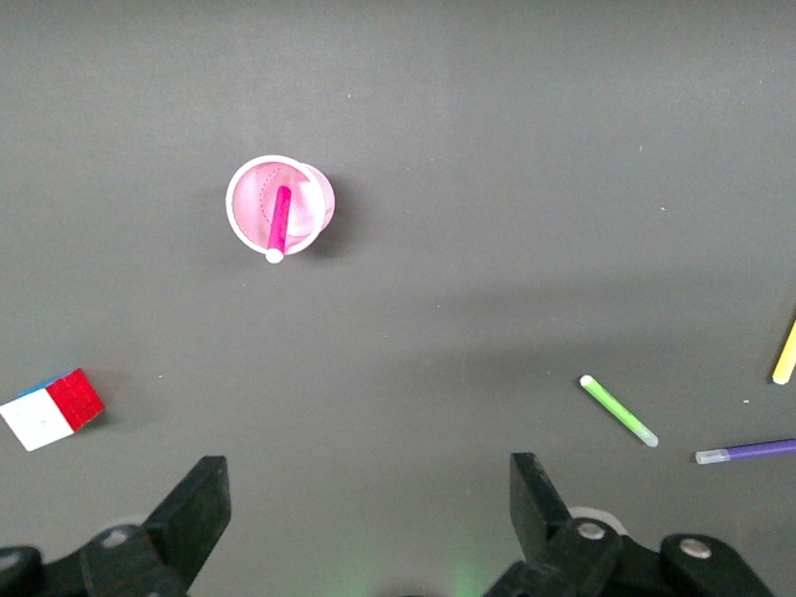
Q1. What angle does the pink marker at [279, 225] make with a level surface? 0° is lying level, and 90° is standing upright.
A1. 54°

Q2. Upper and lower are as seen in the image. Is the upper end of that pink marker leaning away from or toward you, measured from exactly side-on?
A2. away from me

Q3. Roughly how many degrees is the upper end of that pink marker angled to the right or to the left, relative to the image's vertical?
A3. 9° to the right

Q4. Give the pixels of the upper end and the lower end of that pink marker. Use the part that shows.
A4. [285, 186] and [273, 263]

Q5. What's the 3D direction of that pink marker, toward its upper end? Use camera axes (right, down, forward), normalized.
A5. x=-0.05, y=-0.77, z=0.64

